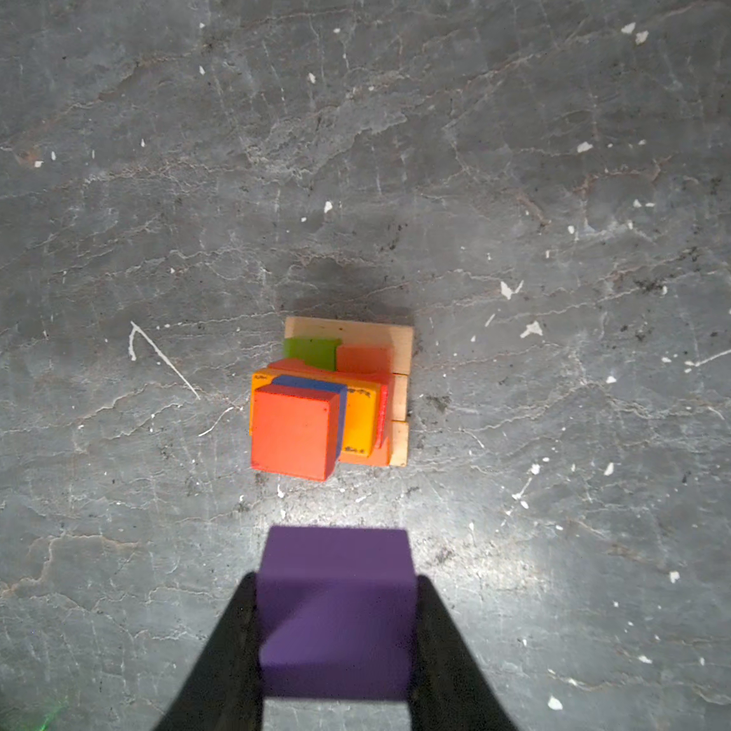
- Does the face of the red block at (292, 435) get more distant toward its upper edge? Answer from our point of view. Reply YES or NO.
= NO
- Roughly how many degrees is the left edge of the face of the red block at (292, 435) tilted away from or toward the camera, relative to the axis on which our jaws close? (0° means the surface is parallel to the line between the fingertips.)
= 15° away
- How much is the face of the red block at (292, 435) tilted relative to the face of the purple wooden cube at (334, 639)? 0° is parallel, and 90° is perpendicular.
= 16°
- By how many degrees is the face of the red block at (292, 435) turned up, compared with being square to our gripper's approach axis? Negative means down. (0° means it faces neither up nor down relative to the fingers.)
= 20
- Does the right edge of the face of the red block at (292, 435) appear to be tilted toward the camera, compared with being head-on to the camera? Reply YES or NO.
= YES
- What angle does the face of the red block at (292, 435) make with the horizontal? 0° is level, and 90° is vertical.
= 1°
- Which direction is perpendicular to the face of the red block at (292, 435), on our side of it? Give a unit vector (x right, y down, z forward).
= x=-0.20, y=0.15, z=-0.97
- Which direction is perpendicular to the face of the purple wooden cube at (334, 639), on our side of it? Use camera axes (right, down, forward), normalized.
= x=0.07, y=0.18, z=-0.98
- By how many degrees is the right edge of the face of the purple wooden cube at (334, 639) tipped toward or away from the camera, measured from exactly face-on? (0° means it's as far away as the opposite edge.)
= 0°
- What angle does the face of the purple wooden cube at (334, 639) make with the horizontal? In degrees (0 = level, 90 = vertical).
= 15°
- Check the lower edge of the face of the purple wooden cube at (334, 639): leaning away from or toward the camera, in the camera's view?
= Away
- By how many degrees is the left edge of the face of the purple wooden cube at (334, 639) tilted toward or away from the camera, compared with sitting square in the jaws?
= 0°
